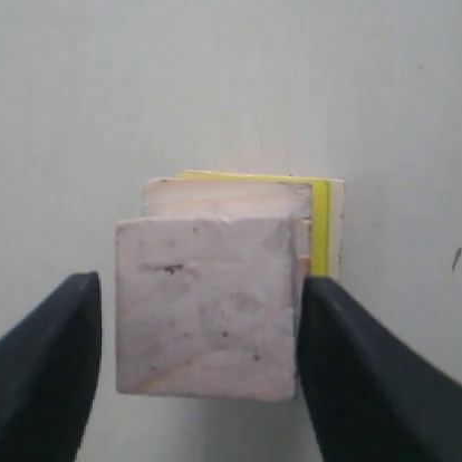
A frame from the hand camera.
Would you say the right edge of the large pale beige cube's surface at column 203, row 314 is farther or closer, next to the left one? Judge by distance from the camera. Closer
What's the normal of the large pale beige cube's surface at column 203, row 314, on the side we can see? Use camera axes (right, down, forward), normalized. [-0.13, 0.04, -0.99]
